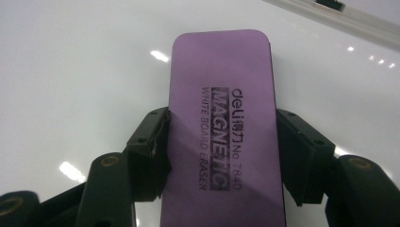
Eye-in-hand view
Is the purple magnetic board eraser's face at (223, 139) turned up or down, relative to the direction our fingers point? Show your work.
Normal (right, down, forward): [-0.12, -0.26, -0.96]
Fingers: [-0.01, -0.30, 0.96]
Result: Up.
